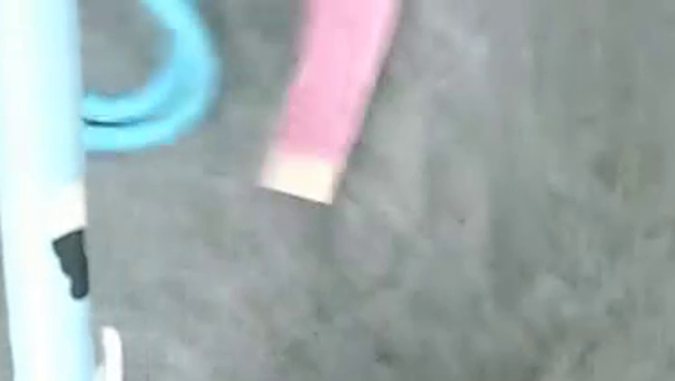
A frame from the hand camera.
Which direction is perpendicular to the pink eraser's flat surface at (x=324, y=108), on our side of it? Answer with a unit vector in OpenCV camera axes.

(0.29, 0.05, -0.96)

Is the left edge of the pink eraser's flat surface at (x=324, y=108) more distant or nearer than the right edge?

nearer

